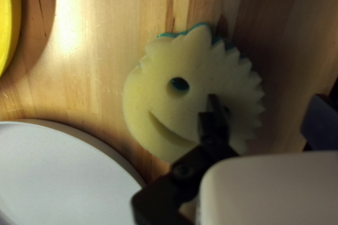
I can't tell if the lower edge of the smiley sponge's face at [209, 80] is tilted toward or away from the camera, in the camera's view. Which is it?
away

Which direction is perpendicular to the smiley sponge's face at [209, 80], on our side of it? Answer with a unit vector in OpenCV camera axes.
[-0.13, 0.46, -0.88]

